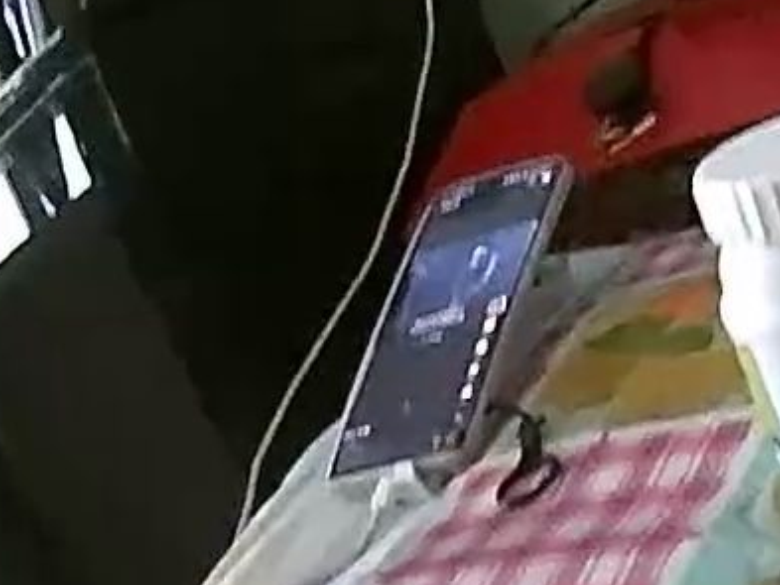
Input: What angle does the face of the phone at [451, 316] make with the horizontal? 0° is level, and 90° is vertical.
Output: 24 degrees
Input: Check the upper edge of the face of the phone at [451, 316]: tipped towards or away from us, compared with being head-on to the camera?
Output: Away
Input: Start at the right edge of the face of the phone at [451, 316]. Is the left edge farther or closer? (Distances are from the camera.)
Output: Farther
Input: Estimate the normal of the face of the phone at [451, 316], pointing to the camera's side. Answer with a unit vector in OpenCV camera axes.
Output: (-0.55, -0.62, -0.55)
